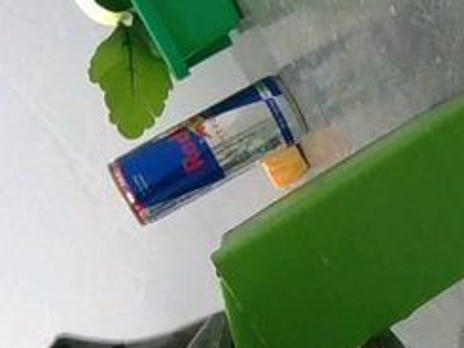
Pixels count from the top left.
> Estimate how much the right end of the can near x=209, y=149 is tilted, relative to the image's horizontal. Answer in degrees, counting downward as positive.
-28
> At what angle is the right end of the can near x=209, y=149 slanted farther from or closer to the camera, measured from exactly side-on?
2 deg farther from the camera
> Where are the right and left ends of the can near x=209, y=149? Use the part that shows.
x=294, y=104 and x=122, y=196
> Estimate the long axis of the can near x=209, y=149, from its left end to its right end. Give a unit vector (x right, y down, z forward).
x=0.88, y=-0.48, z=0.05
